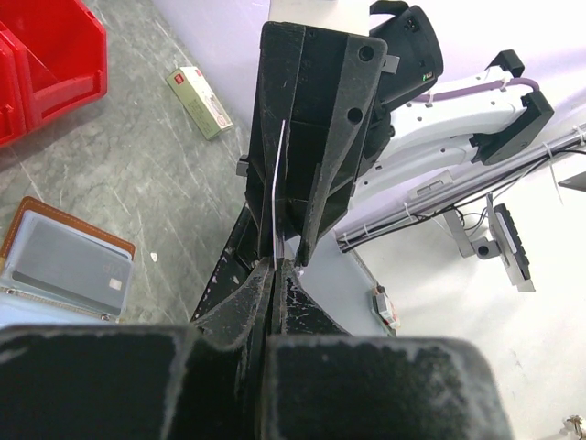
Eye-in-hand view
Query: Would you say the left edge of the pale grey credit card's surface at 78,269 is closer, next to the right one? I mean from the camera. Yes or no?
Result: Yes
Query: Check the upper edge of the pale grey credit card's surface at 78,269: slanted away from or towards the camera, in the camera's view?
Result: Away
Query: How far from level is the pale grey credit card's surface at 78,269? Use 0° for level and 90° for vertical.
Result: 2 degrees
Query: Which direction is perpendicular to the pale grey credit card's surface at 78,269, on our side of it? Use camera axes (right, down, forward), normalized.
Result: x=0.81, y=-0.45, z=-0.38
